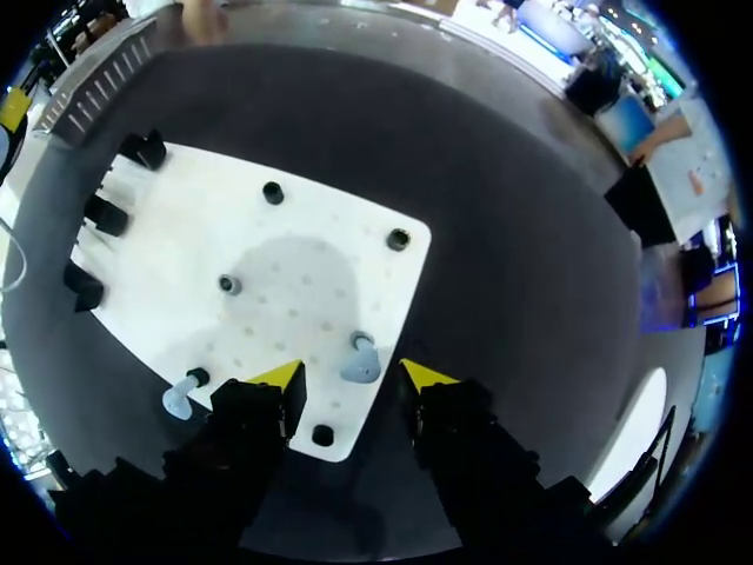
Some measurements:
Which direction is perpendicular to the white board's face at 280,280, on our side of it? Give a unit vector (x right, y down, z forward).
x=0.16, y=-0.14, z=-0.98
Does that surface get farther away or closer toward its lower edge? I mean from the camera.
Closer
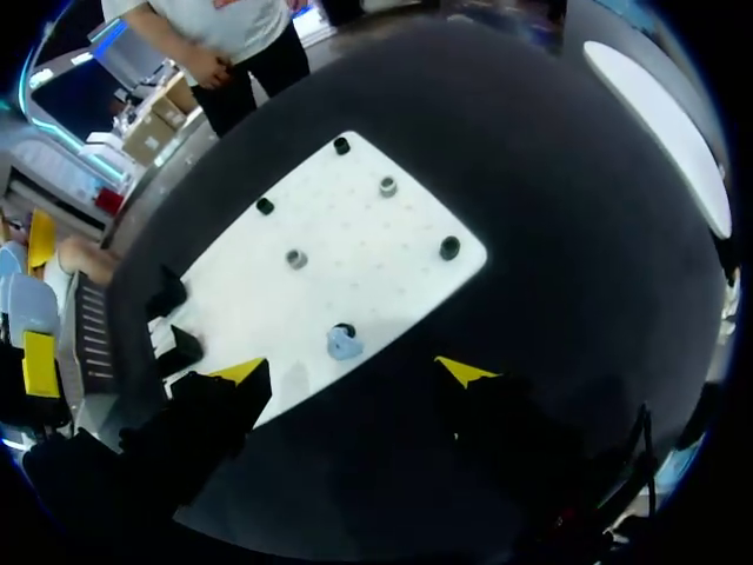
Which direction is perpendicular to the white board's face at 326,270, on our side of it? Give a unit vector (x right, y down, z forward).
x=-0.19, y=-0.24, z=-0.95
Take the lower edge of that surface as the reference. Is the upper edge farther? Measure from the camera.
Yep
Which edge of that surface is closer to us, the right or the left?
Right
